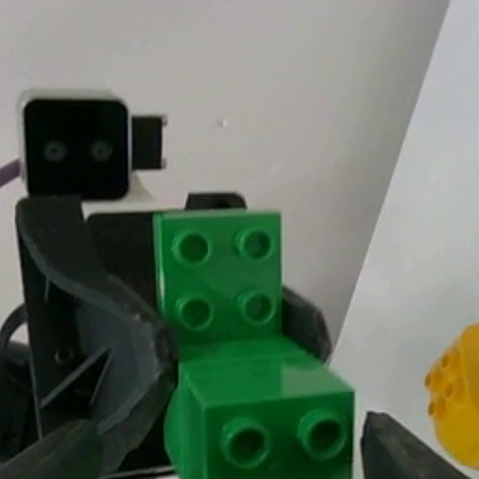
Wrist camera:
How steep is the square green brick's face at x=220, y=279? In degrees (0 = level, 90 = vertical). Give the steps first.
Normal (right, down, forward): [0.13, -0.04, -0.99]
Up: [-0.95, -0.26, -0.16]
Result: 88 degrees
